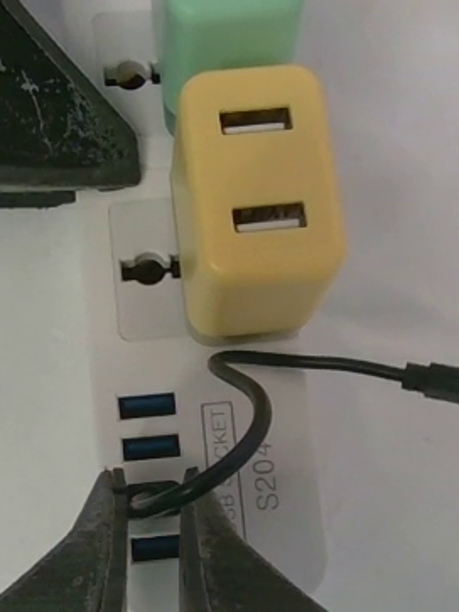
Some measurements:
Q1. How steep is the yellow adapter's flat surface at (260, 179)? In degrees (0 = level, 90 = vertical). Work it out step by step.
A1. Normal (right, down, forward): (0.04, -0.22, -0.97)
Up: (0.11, -0.29, -0.95)
Result: 6 degrees

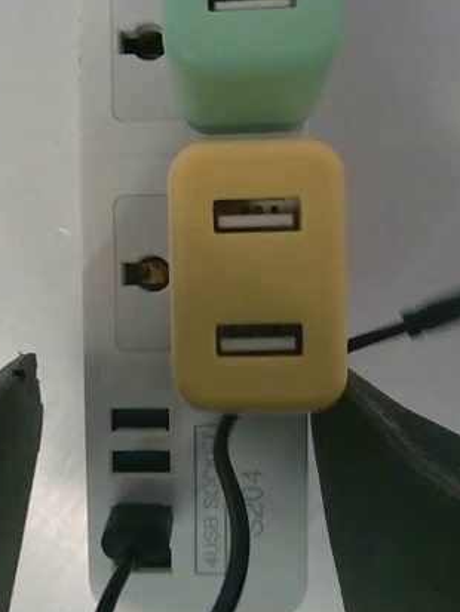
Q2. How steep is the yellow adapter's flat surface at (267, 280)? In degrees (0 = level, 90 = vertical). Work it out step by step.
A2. Normal (right, down, forward): (0.03, 0.12, -0.99)
Up: (0.03, 0.07, -1.00)
Result: 3 degrees

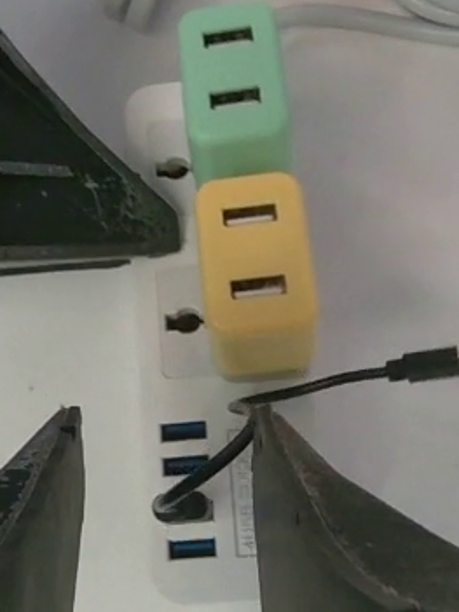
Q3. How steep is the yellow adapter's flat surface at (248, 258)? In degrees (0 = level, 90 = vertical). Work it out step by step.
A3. Normal (right, down, forward): (-0.05, -0.28, -0.96)
Up: (-0.04, -0.33, -0.94)
Result: 3 degrees

